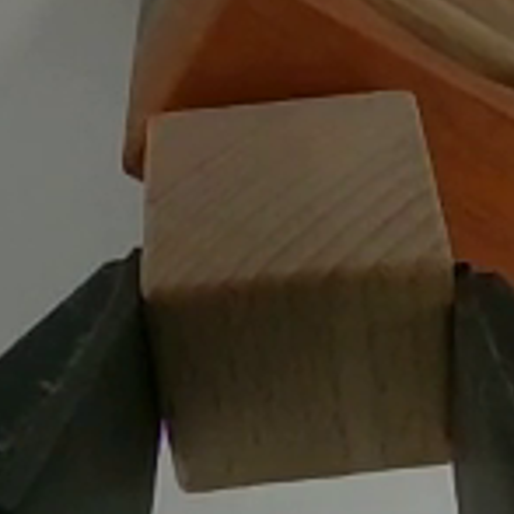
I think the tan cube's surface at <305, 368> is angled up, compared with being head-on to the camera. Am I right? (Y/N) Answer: N
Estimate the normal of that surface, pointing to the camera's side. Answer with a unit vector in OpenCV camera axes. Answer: x=0.05, y=0.57, z=-0.82
